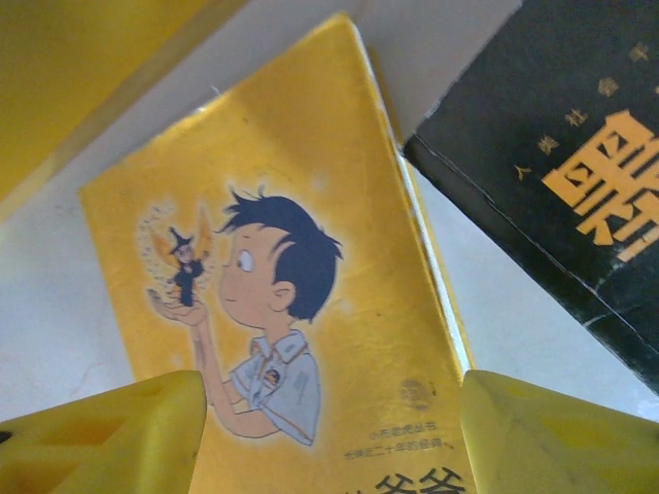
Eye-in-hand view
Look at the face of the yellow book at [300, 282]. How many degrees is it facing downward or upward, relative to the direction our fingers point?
15 deg upward

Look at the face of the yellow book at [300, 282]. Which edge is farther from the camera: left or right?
The left edge

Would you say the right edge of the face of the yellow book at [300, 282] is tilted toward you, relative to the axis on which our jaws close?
Yes

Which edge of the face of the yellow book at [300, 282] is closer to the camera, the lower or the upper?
The upper edge

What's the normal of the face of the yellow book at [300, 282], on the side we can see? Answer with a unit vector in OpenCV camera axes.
[-0.48, 0.17, -0.86]

